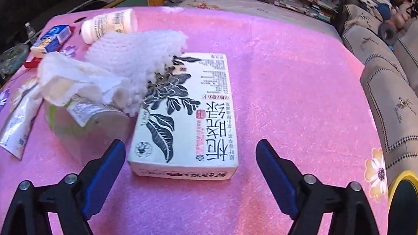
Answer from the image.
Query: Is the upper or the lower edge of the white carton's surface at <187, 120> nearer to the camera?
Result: lower
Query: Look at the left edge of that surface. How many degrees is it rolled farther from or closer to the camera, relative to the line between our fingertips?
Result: farther by 1 degree
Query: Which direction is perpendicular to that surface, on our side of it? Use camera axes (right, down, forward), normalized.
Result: x=0.06, y=-0.55, z=-0.83
